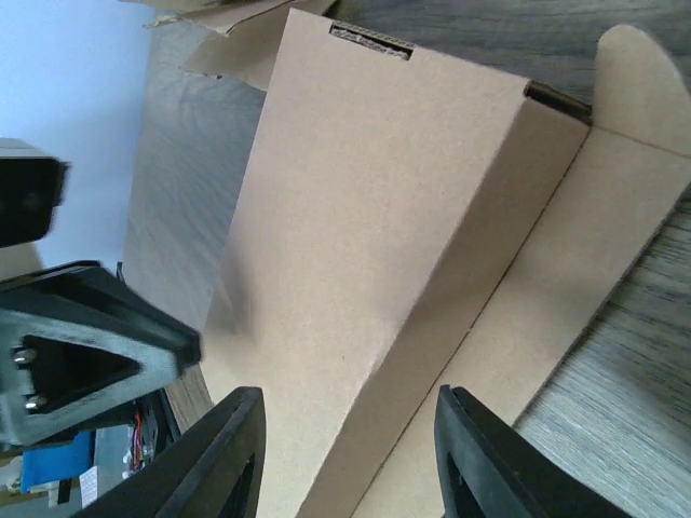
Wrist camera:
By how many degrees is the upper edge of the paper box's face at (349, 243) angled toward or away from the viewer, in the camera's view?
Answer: Away from the viewer by 6 degrees.
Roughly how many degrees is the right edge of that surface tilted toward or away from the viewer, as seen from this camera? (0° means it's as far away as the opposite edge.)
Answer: Toward the viewer by 52 degrees.
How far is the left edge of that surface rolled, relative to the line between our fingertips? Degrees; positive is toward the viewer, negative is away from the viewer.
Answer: -52
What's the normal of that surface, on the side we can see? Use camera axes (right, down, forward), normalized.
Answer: (-0.79, -0.05, -0.61)
